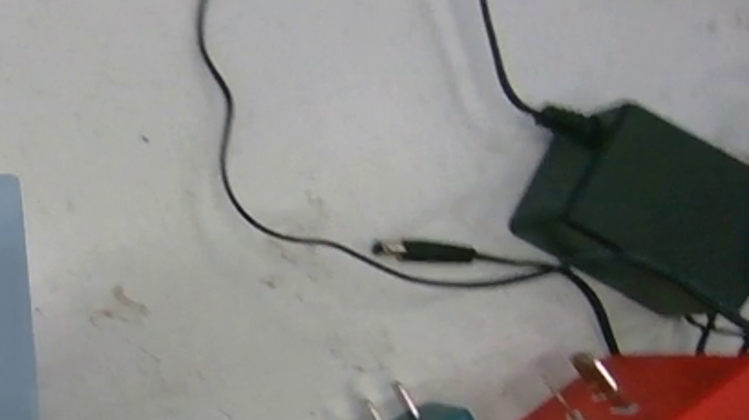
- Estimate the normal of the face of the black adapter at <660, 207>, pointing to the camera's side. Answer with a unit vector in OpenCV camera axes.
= (0.44, -0.13, -0.89)
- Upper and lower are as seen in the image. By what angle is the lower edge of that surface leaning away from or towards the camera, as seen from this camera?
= 7° towards
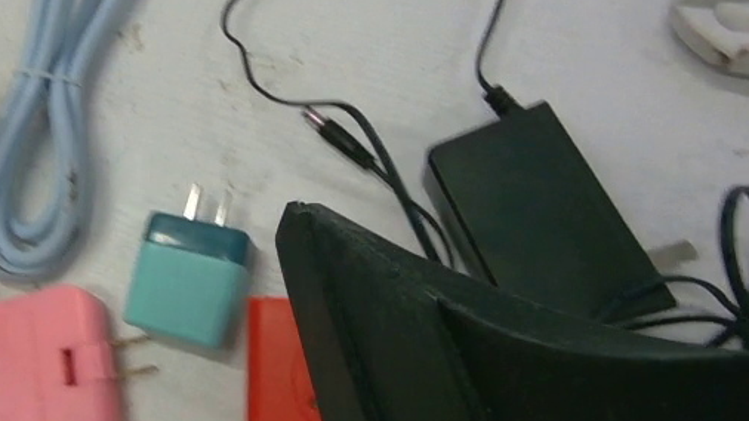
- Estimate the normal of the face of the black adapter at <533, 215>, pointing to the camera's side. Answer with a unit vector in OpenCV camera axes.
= (0.00, -0.25, -0.97)
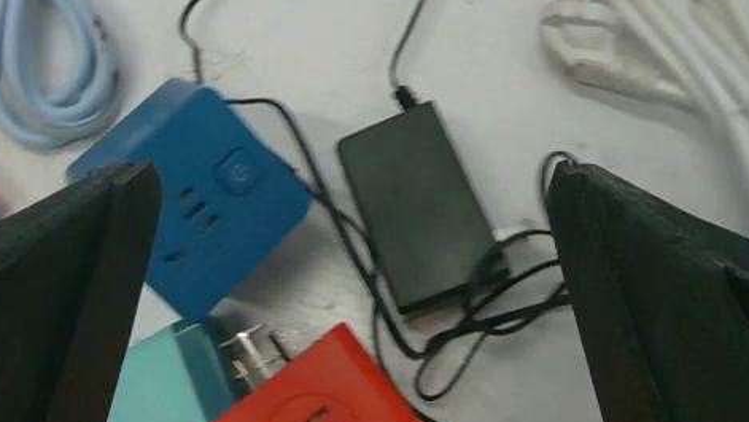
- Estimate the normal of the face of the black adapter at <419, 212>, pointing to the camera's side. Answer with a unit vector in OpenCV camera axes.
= (-0.09, -0.26, -0.96)
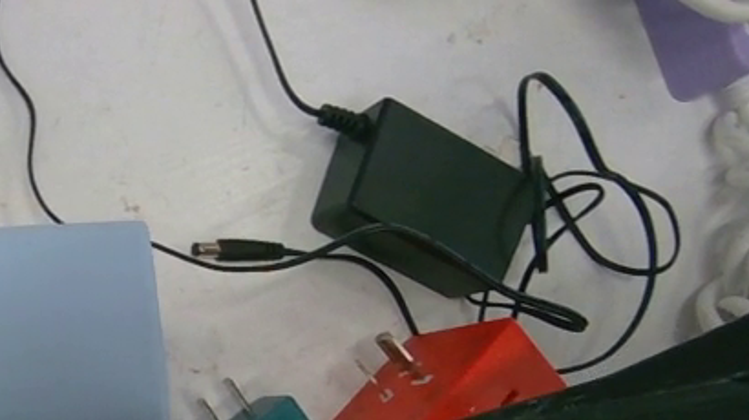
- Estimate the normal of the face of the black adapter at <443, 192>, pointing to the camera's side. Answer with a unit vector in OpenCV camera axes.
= (0.54, -0.21, -0.82)
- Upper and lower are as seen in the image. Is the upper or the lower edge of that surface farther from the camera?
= upper
